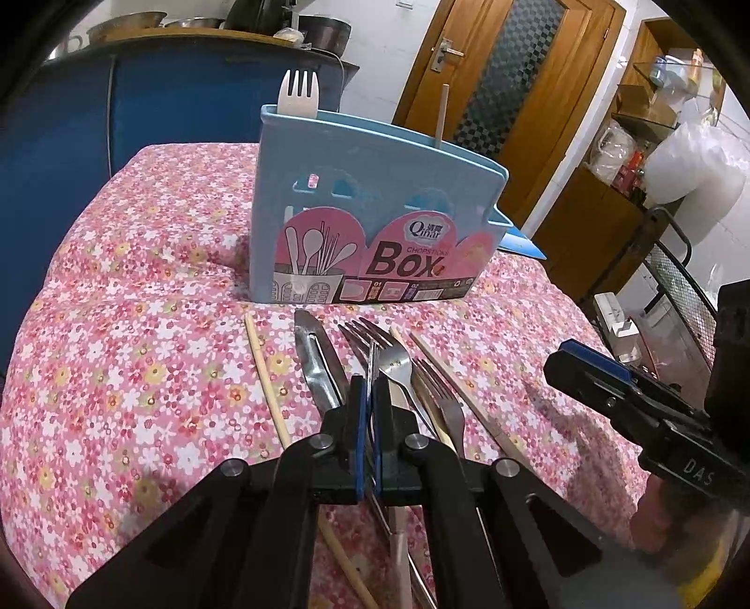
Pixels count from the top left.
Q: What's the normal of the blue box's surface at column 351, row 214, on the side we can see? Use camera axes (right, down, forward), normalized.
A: x=0.24, y=0.69, z=-0.68
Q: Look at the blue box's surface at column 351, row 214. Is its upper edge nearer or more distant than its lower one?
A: nearer
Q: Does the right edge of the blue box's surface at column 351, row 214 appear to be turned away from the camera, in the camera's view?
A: yes
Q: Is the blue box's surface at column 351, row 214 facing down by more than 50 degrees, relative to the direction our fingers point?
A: no
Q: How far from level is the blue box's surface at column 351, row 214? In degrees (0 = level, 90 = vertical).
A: 86 degrees
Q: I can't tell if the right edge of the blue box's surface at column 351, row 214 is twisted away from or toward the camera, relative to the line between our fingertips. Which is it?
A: away
